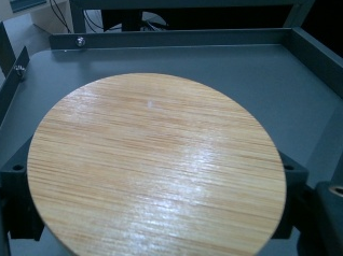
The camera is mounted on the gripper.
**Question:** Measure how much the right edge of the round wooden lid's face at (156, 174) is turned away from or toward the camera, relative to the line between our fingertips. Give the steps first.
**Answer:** Normal (right, down, forward): x=0.15, y=-0.62, z=-0.77
Line between the fingertips: x=0.97, y=0.00, z=0.24
Result: Toward the camera by 2 degrees.

